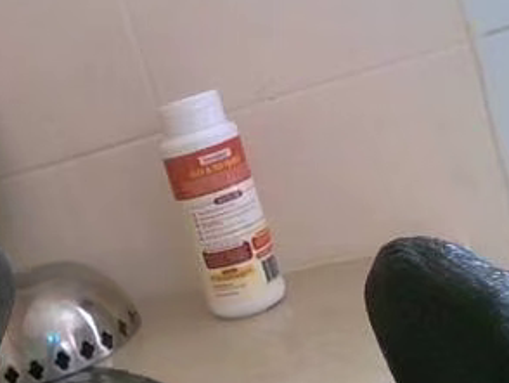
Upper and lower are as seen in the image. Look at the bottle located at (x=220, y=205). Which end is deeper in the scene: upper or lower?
lower

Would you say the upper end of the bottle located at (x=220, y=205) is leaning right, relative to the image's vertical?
no

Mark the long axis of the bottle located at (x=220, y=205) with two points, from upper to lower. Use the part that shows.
(x=182, y=98) and (x=258, y=313)

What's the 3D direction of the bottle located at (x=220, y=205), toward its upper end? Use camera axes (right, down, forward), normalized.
[-0.32, -0.94, -0.14]

